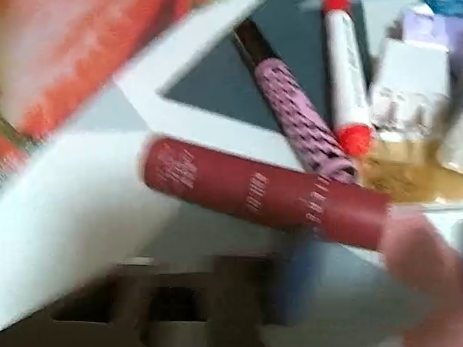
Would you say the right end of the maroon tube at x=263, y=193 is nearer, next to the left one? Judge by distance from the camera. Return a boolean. True
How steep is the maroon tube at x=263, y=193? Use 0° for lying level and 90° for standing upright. 2°
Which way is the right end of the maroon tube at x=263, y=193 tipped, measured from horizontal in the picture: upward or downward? Down
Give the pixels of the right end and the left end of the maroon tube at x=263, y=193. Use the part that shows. x=387, y=224 and x=141, y=156
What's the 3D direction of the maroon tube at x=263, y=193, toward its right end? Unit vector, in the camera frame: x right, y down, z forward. (0.90, 0.24, -0.35)
